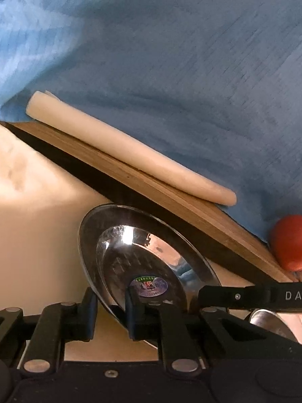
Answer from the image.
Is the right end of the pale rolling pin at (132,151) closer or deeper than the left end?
Deeper

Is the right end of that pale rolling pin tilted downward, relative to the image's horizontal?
Yes

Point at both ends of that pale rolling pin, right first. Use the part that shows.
(231,209) and (28,103)

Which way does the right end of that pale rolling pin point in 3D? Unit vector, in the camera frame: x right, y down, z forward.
x=0.80, y=0.38, z=0.46

